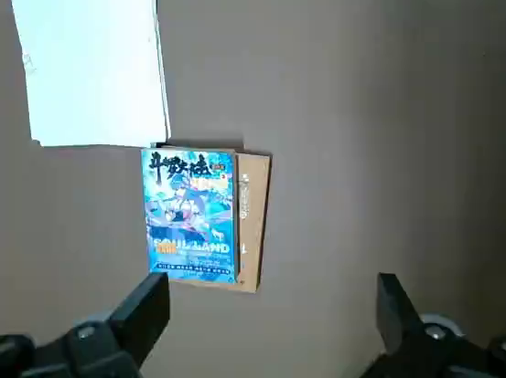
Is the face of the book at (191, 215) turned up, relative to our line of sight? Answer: no
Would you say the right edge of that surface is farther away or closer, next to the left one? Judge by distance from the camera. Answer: closer
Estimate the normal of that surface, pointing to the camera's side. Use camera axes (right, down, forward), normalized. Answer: [-0.25, 0.26, -0.93]
